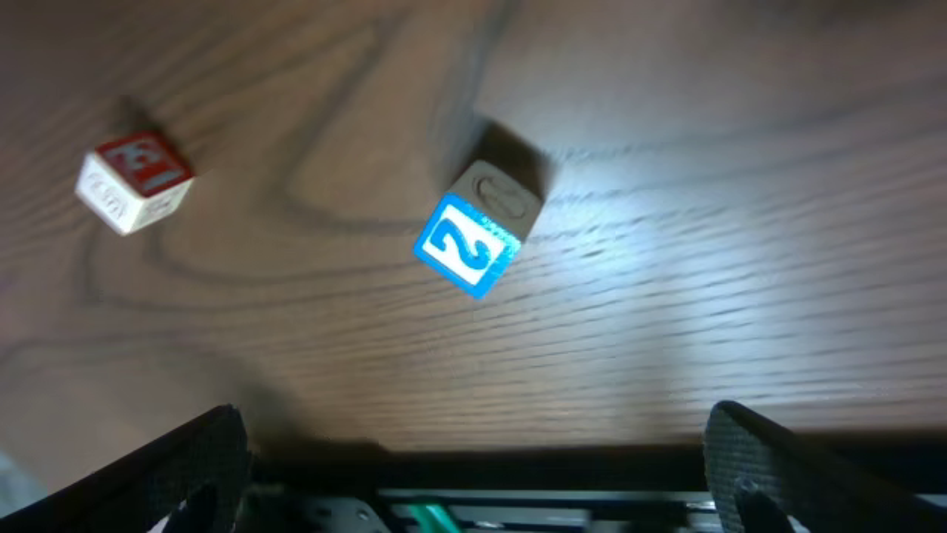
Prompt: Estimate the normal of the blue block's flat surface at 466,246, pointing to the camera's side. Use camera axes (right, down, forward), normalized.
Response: x=-0.35, y=0.46, z=-0.82

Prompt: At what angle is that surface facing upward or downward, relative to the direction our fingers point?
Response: downward by 5°

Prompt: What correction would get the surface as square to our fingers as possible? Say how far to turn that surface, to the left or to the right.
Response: turn it to the right by 20°

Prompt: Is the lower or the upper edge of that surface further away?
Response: the lower edge

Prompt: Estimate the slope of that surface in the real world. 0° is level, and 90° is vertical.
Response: 3°

